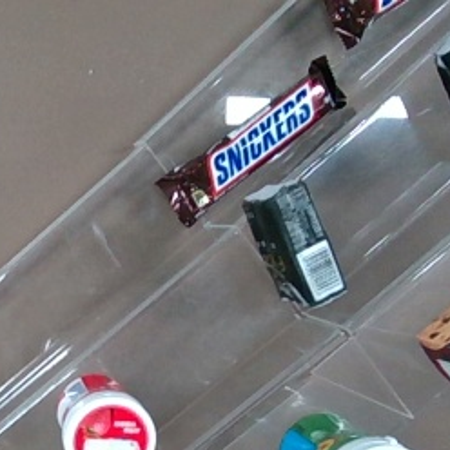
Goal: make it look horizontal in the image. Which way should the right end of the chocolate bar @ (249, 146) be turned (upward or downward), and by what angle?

turn it down by 37°

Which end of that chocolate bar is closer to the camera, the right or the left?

left

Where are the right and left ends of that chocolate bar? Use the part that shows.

(338, 79) and (170, 206)

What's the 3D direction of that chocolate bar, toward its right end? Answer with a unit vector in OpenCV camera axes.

x=0.81, y=-0.58, z=0.12

